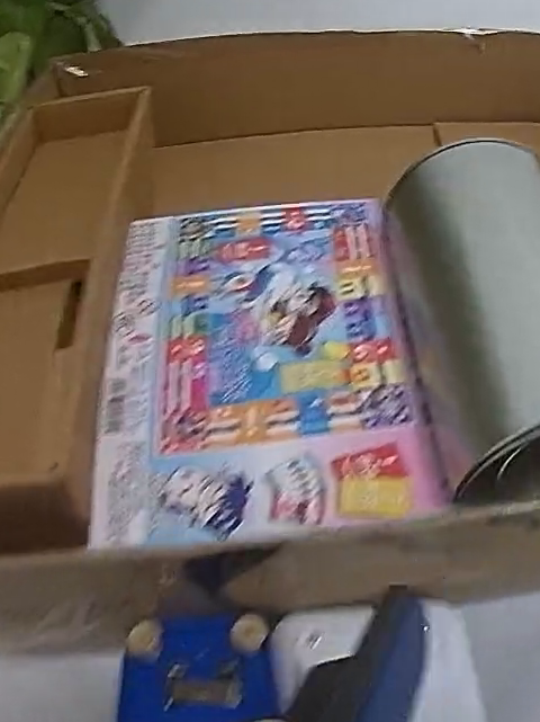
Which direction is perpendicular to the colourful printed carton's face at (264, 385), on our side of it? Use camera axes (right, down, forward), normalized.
(-0.11, -0.66, -0.74)

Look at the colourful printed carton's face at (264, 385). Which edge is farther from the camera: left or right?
left

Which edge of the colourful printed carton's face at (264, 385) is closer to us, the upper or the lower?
lower

